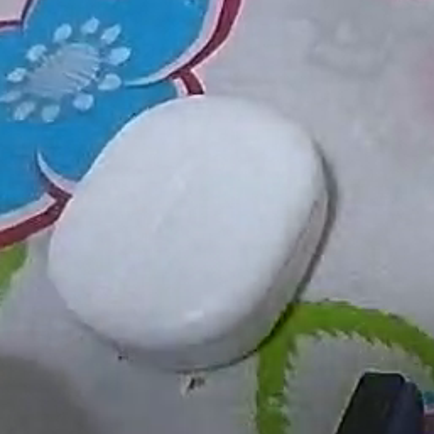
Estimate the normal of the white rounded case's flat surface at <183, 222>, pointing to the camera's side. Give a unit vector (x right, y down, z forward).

x=-0.27, y=-0.60, z=-0.75

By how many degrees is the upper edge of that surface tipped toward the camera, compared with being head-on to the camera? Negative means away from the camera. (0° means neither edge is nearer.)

-39

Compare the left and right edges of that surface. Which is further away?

The left edge

